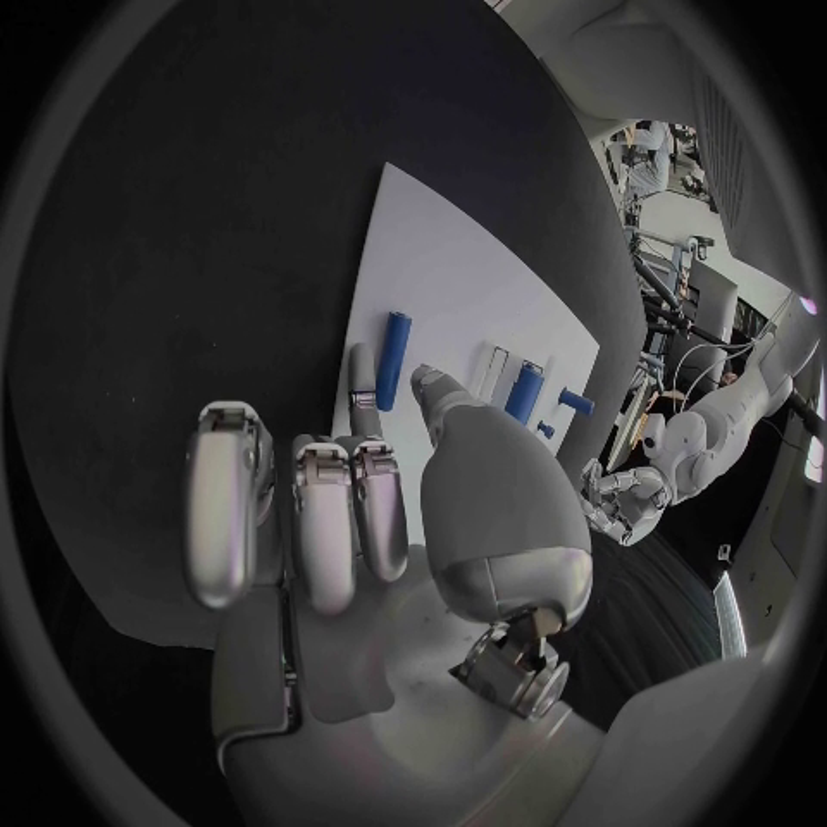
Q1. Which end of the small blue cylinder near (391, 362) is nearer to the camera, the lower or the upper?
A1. upper

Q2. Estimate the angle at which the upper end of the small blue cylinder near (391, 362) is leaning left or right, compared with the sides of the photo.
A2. 12 degrees right

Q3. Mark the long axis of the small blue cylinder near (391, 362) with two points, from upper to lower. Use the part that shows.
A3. (401, 313) and (381, 410)

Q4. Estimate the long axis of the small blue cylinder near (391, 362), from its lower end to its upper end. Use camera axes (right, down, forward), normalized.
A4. x=0.28, y=-0.88, z=-0.38

